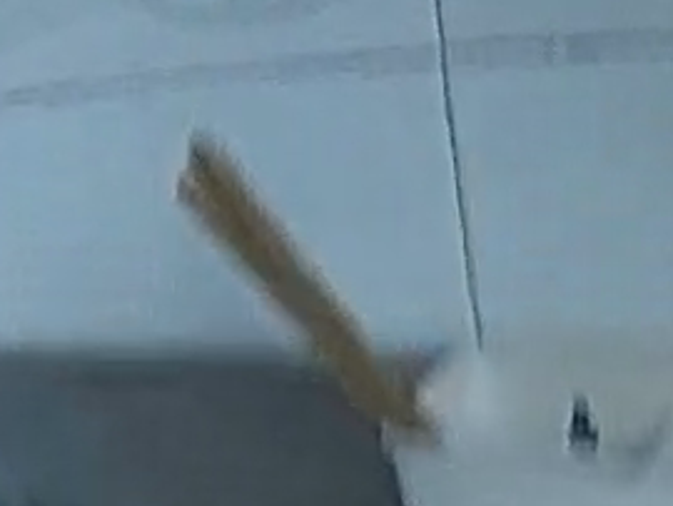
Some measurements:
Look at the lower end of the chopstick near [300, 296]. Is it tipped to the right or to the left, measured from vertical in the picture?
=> right
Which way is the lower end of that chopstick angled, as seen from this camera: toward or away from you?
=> away
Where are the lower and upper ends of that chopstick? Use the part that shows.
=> [421, 442] and [181, 150]
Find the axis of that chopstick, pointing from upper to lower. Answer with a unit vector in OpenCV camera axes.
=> x=0.60, y=0.75, z=0.29
